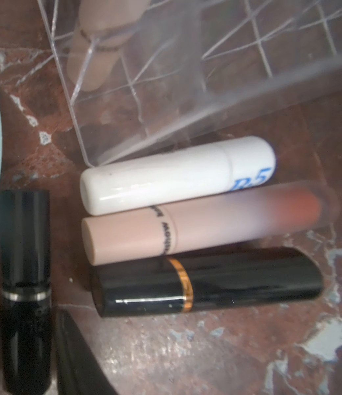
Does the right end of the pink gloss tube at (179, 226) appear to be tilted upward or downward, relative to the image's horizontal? Upward
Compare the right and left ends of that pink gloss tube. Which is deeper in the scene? The right end
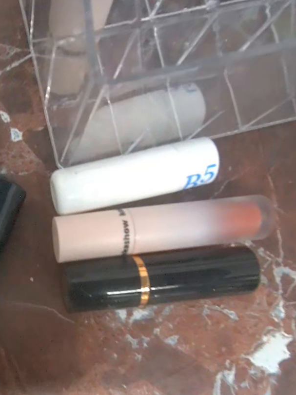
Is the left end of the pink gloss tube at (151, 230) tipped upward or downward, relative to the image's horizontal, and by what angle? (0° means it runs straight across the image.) Downward by 7°
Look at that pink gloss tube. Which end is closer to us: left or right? The left end
